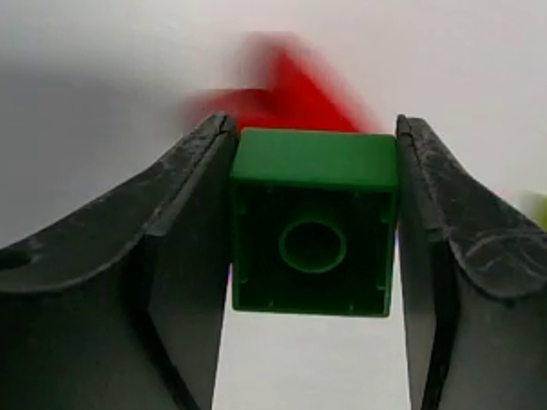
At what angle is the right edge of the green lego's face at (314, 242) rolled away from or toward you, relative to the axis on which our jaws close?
Away from me by 1°
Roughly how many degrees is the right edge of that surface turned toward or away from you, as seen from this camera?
Toward me by 2°
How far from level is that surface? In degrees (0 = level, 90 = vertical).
26°
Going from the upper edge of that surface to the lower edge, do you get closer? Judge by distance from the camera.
No
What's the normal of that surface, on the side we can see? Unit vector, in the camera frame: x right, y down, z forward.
x=-0.08, y=0.58, z=-0.81
